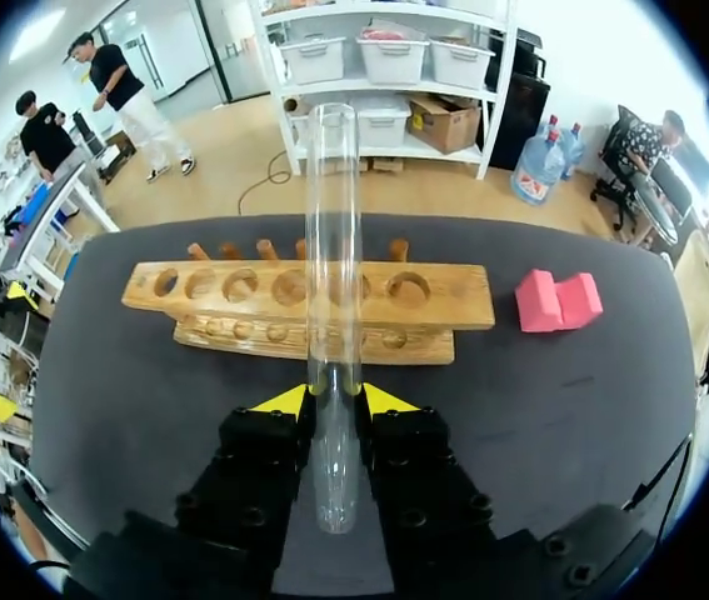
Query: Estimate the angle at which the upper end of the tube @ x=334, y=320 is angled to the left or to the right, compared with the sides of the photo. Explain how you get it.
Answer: Ends: upper x=336, y=104; lower x=336, y=533
Result: 0°
